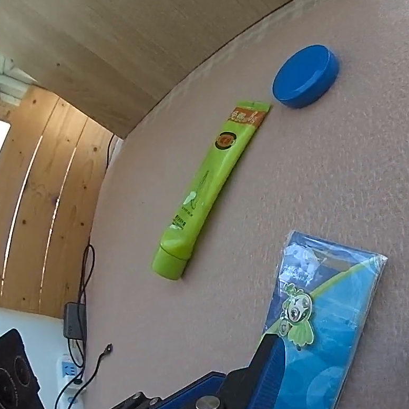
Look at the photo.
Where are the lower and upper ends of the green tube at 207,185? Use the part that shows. 164,277 and 258,98
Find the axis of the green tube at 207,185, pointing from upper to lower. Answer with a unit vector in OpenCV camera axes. [-0.45, 0.89, 0.02]
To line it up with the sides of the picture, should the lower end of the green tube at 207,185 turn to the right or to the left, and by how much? turn it 28 degrees right
